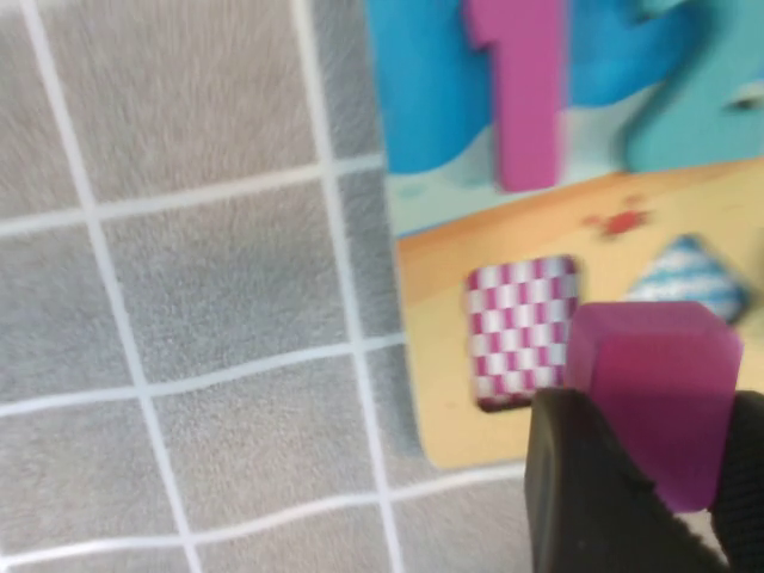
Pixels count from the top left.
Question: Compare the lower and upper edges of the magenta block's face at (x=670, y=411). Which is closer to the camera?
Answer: The upper edge.

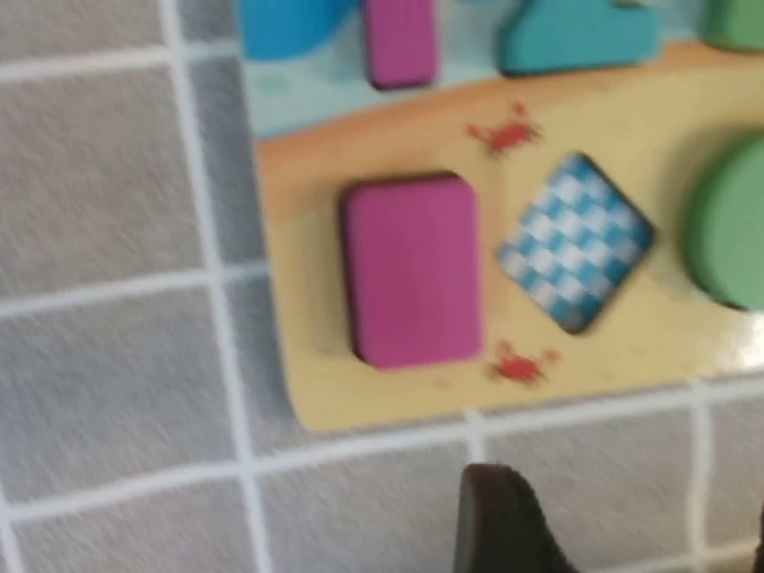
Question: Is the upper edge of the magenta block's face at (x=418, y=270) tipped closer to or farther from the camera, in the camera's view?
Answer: Closer to the camera.

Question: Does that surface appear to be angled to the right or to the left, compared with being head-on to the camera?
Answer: To the right.

